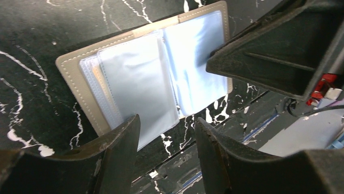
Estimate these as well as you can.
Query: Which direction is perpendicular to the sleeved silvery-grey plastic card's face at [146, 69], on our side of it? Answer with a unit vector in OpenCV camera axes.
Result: (0.49, 0.34, -0.80)
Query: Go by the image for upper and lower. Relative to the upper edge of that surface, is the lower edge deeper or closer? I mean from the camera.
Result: Deeper.
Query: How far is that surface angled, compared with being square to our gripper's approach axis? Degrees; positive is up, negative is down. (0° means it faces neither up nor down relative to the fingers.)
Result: 27
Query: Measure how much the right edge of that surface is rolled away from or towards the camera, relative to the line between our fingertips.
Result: 28 deg away from the camera.
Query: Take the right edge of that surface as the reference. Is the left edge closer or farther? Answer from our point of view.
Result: Closer.
